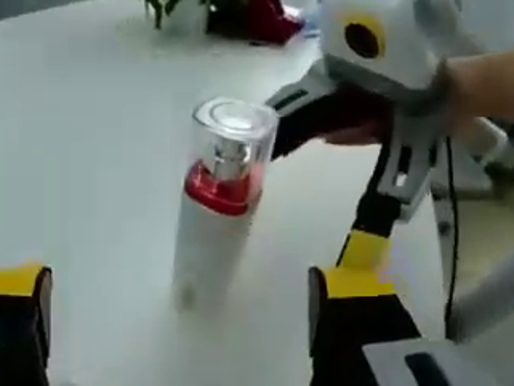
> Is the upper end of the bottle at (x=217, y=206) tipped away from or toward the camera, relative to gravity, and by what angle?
5 degrees away from the camera
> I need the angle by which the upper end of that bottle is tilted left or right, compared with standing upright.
1 degree right
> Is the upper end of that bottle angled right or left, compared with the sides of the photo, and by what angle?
13 degrees right
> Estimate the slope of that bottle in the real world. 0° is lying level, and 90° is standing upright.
85 degrees
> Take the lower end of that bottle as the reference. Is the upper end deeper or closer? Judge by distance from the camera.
Closer
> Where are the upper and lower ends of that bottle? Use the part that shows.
(x=239, y=100) and (x=192, y=310)
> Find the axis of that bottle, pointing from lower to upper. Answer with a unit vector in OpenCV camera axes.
x=0.22, y=-0.80, z=-0.56
